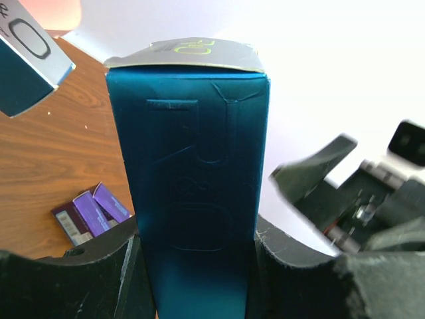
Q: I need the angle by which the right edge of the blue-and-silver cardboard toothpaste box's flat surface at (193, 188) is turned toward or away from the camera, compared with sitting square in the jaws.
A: toward the camera by 2 deg
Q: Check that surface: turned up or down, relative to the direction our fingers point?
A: up
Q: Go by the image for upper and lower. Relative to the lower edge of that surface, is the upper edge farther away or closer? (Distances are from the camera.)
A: closer
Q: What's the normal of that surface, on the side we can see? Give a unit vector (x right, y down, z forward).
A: [-0.05, 0.46, -0.89]
